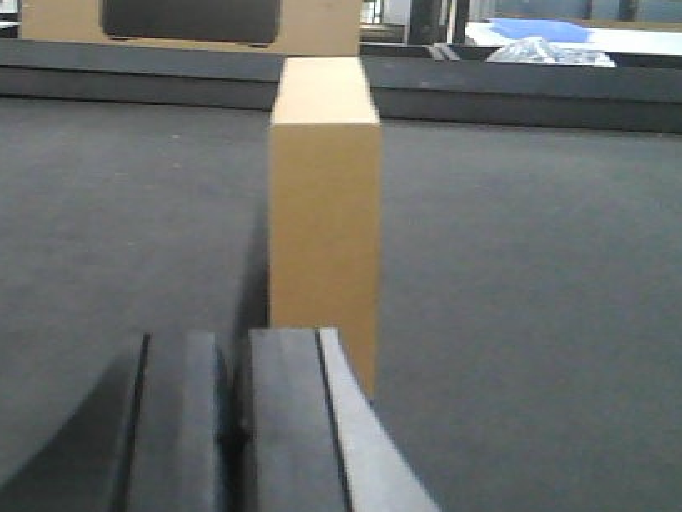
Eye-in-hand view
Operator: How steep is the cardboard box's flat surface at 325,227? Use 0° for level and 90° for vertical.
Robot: 88 deg.
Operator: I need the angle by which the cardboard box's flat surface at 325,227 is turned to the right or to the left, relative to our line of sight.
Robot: To the right by 6 deg.
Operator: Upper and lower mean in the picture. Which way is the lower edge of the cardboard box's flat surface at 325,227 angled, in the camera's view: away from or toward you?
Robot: Away from me.
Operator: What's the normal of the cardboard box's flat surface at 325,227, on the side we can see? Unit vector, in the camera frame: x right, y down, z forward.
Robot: (0.11, 0.36, -0.93)
